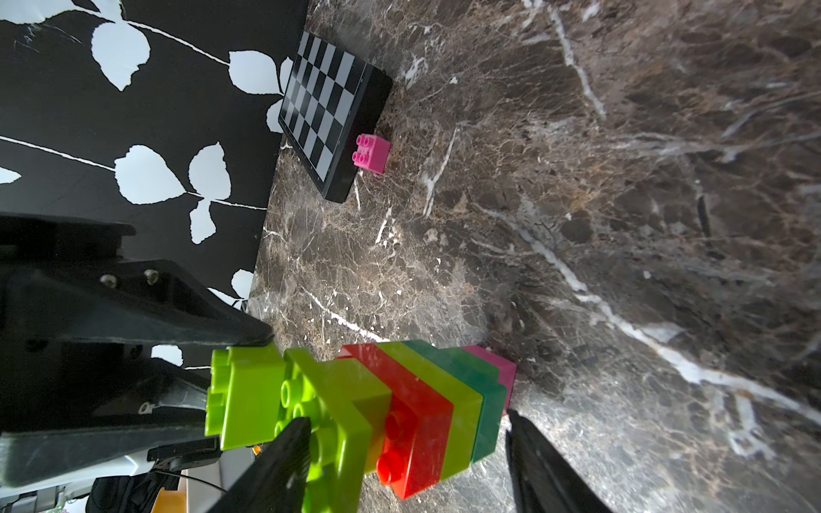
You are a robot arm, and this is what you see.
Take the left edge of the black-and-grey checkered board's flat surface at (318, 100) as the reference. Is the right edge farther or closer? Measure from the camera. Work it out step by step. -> Normal (right, down, forward): [-0.73, -0.12, -0.67]
Result: closer
